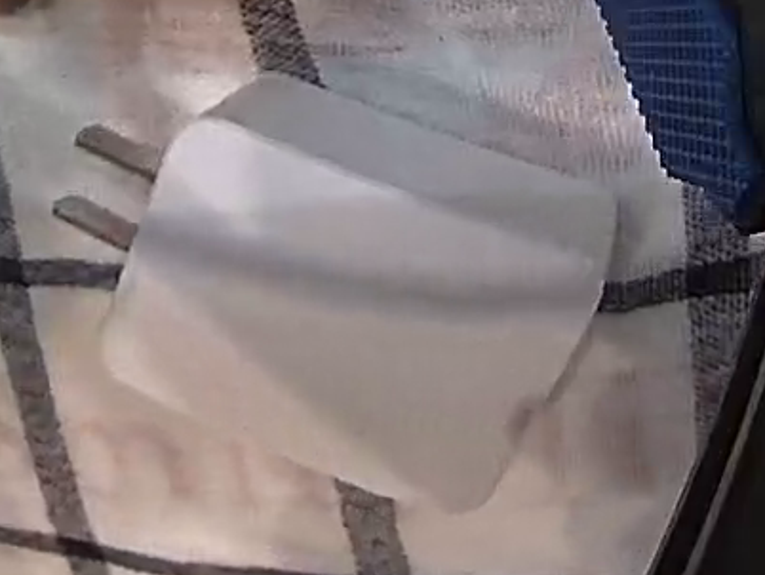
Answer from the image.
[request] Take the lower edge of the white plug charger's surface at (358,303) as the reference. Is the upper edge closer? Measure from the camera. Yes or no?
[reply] Yes
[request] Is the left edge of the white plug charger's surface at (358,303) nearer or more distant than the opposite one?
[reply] More distant
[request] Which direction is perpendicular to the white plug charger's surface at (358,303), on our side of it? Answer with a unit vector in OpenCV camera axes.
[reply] x=-0.26, y=0.44, z=-0.86
